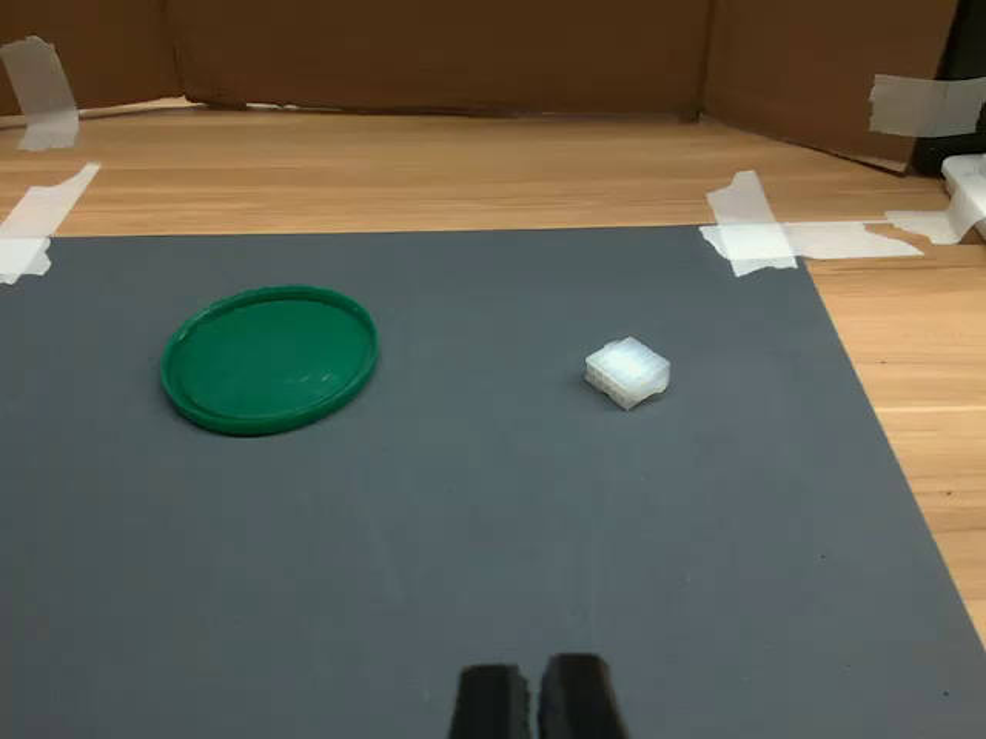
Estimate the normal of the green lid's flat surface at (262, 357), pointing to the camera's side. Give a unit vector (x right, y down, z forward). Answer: (-0.02, -0.76, -0.64)
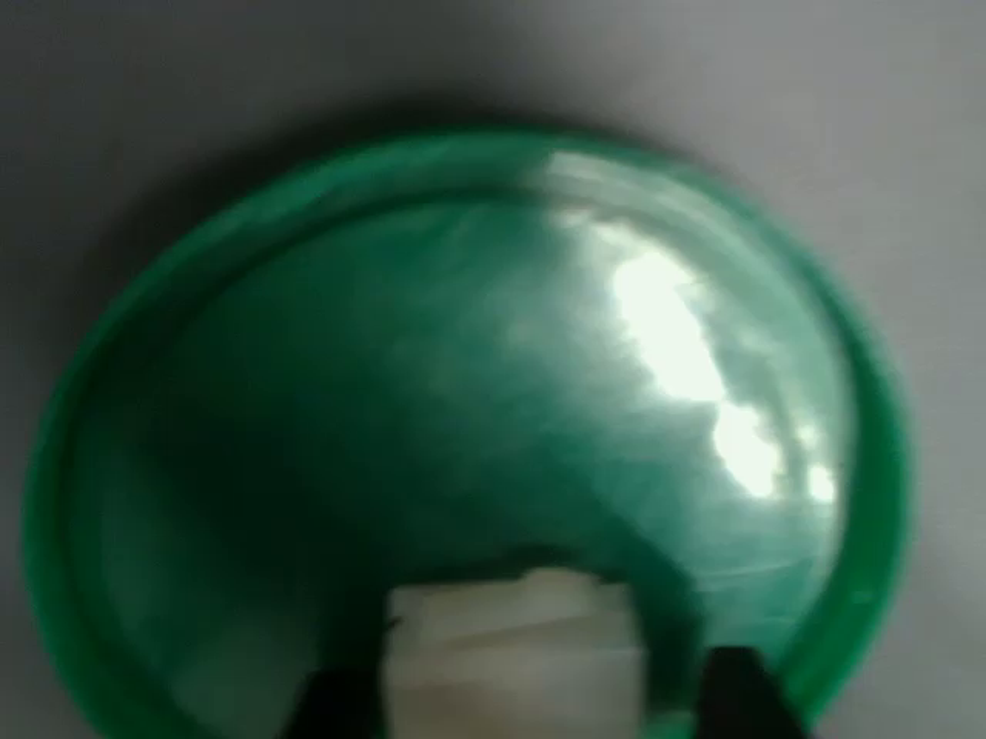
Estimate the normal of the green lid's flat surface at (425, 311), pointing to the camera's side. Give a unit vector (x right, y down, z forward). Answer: (0.09, 0.40, -0.91)
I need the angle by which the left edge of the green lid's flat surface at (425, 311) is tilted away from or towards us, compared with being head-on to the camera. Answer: 1 deg towards.
